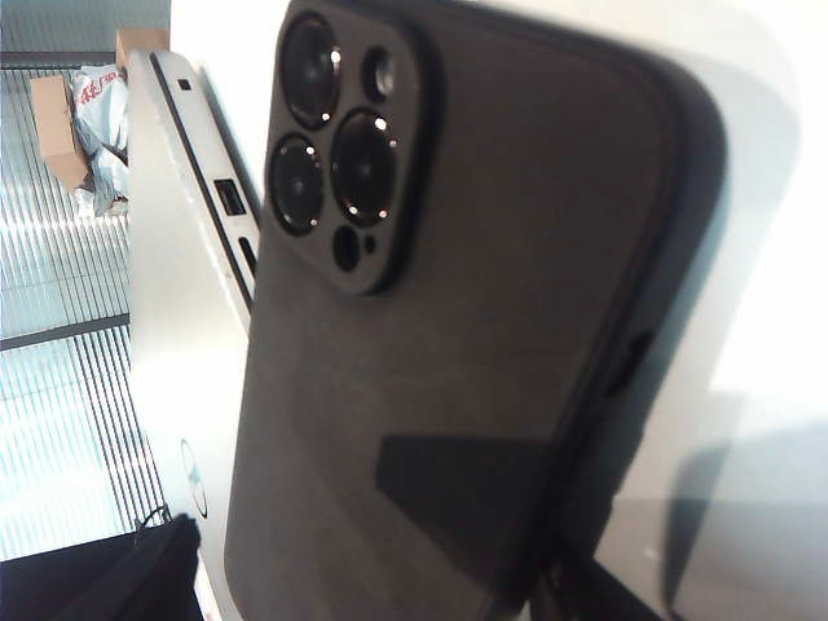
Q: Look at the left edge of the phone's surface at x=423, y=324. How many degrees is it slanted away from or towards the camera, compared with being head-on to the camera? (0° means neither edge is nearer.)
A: Away by 49 degrees.
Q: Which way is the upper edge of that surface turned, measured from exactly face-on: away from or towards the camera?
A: Towards.
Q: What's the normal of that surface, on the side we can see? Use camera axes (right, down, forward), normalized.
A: (-0.75, 0.19, -0.63)
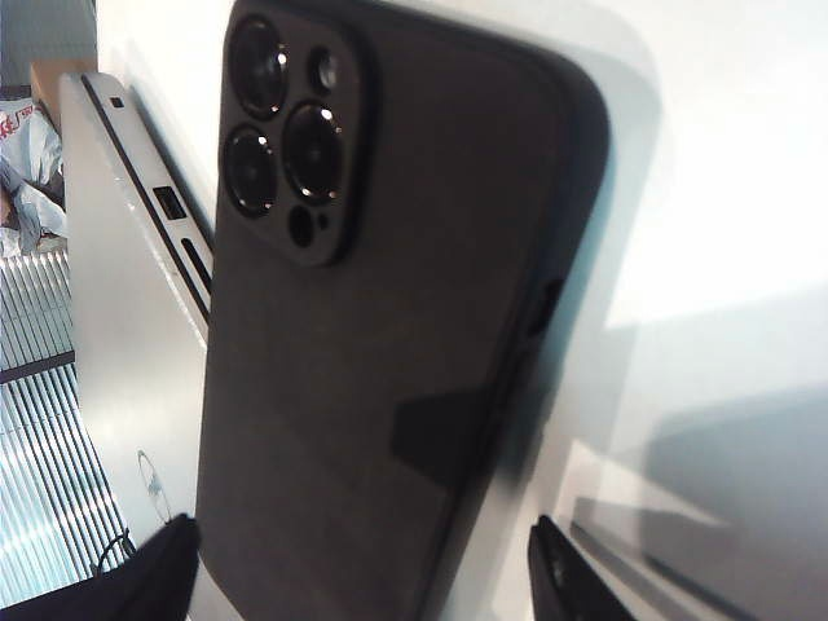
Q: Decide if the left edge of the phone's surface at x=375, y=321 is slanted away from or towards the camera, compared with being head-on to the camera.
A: Away.
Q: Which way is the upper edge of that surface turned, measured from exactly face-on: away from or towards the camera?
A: Towards.
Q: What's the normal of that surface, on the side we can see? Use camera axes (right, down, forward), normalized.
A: (-0.67, 0.24, -0.70)
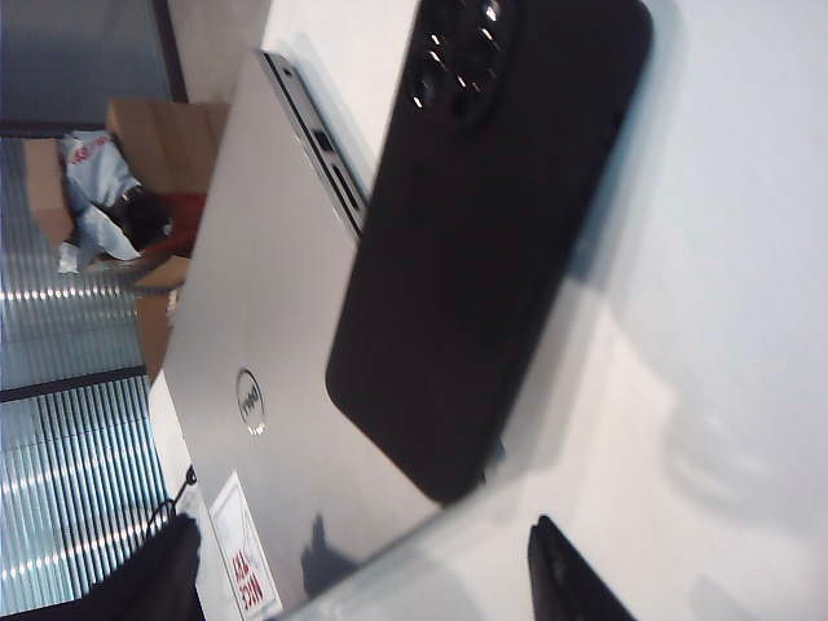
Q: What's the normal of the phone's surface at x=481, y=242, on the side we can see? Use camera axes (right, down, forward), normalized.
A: (-0.71, 0.08, -0.70)
